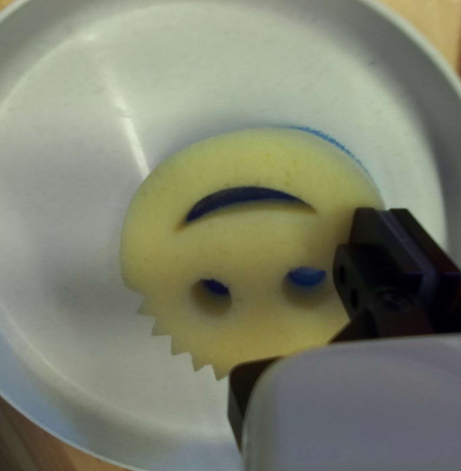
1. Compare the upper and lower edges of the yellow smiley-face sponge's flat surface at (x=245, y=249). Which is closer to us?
the upper edge
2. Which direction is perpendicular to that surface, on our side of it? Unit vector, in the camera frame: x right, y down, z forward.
x=-0.02, y=0.39, z=-0.92
